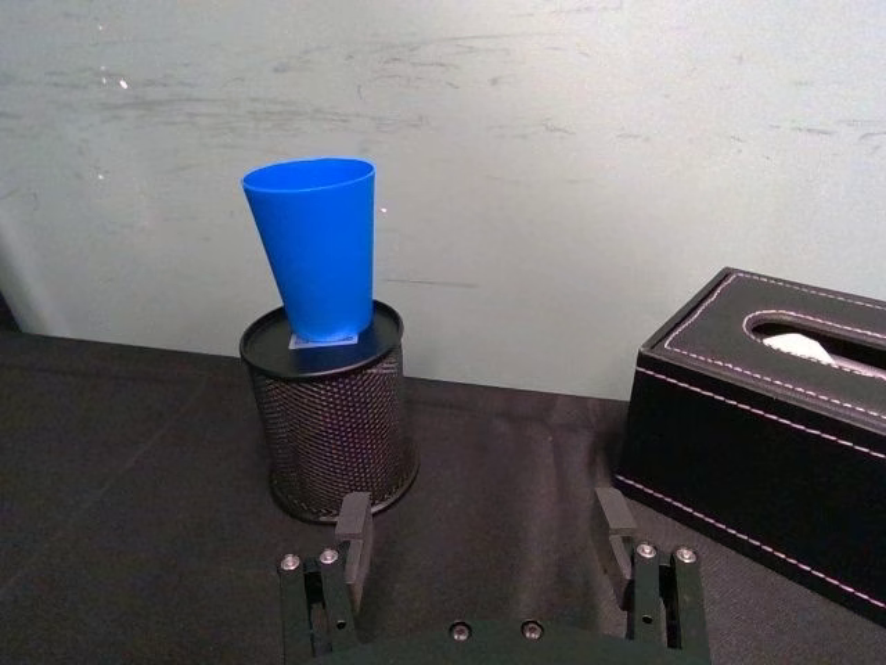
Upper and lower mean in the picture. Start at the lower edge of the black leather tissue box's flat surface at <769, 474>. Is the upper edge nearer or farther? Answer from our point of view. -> nearer
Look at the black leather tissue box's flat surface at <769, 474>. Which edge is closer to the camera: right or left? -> right
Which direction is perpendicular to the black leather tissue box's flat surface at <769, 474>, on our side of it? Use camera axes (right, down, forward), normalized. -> x=-0.66, y=0.42, z=-0.63
